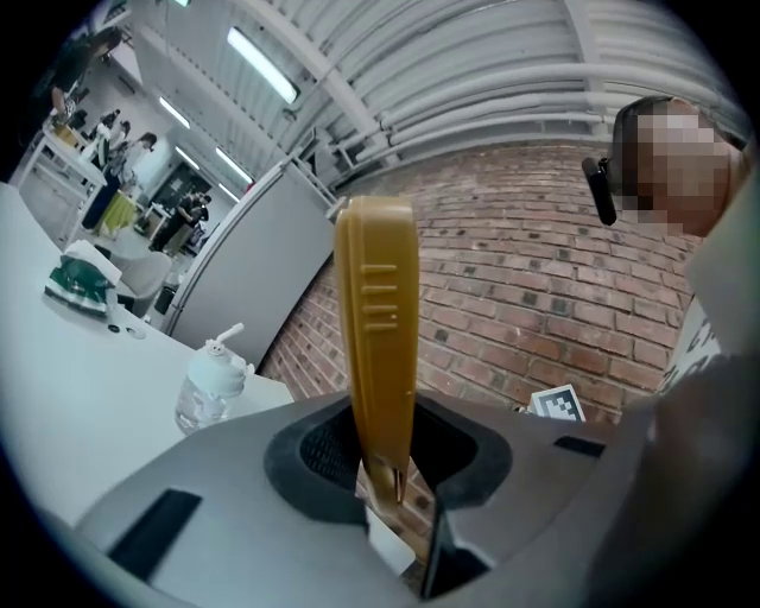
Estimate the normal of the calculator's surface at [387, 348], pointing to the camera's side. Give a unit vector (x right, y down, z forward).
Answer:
[0.07, 0.19, -0.98]
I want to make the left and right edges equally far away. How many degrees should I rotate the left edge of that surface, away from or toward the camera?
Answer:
Turn it 7 degrees away from the camera
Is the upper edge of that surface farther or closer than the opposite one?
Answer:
Closer
